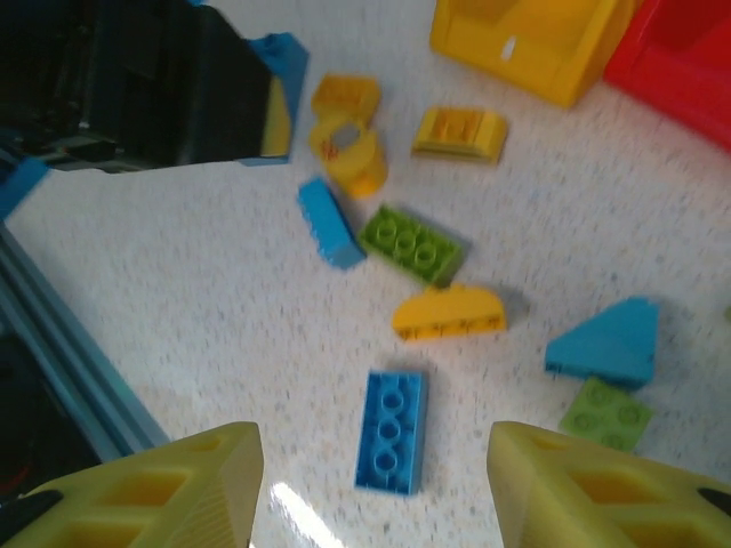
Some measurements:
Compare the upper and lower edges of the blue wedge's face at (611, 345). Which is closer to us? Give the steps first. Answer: Normal (right, down, forward): x=-0.33, y=-0.38, z=-0.87
Result: Lower.
